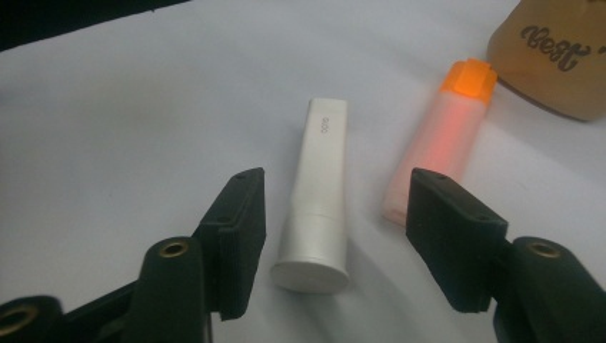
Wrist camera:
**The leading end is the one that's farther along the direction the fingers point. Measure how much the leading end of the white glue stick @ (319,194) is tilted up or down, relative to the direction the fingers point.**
Up by 32°.

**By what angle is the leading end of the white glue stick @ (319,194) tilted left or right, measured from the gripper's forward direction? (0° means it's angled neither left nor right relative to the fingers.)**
Right by 6°.

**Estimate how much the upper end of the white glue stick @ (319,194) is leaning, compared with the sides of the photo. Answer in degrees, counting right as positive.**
4

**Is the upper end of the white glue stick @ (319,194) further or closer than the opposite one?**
Further.

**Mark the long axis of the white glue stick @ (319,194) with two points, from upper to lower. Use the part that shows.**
(326,99) and (312,292)

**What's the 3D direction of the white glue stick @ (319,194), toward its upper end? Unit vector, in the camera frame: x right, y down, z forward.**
x=0.09, y=-0.76, z=0.64

